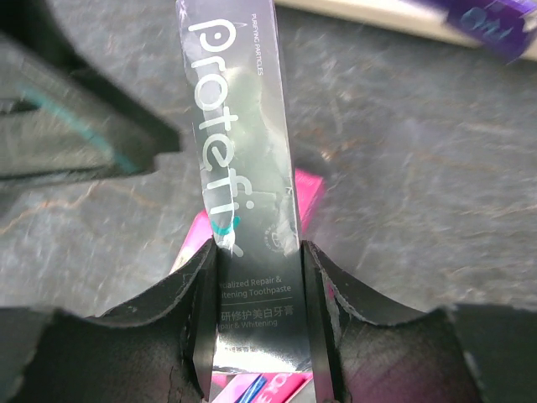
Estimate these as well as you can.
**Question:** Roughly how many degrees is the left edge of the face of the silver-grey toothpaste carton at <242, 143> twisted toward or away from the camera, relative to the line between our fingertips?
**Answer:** 7 degrees away

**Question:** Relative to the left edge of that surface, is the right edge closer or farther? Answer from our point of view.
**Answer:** closer

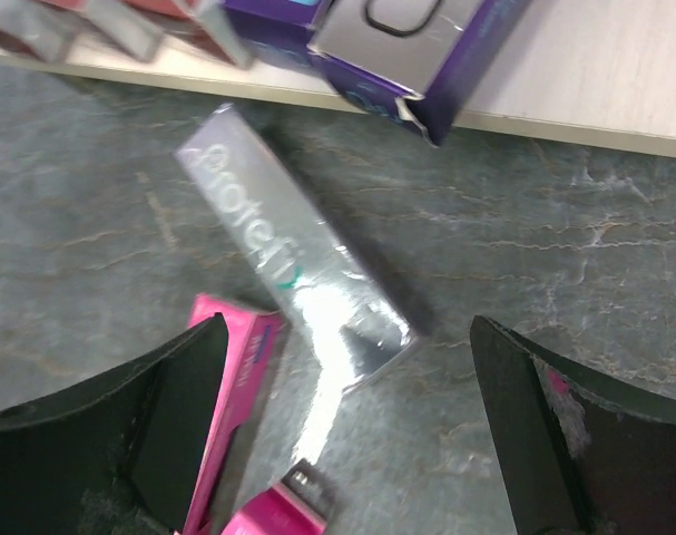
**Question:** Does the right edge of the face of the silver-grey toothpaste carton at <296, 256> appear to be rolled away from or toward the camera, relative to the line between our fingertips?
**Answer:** toward

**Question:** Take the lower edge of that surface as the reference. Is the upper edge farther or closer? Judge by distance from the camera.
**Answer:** farther

